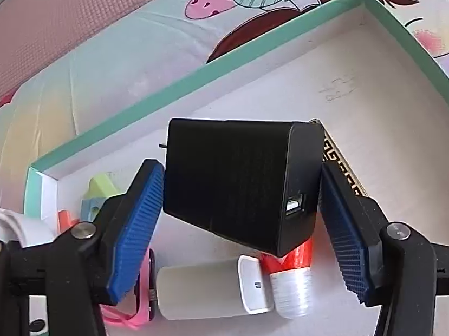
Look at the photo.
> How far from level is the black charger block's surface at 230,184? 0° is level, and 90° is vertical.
24 degrees
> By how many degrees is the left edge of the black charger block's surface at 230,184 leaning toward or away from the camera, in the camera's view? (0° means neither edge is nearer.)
35 degrees away
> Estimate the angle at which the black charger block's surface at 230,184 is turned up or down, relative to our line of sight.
6 degrees down
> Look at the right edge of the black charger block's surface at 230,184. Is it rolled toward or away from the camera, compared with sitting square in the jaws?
toward
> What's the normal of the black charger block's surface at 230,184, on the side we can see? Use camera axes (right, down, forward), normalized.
[-0.58, 0.04, -0.81]
